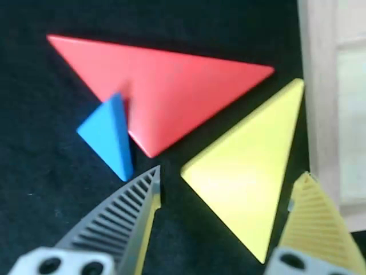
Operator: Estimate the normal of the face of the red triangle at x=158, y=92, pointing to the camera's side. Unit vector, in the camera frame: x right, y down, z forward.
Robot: (-0.04, 0.28, -0.96)
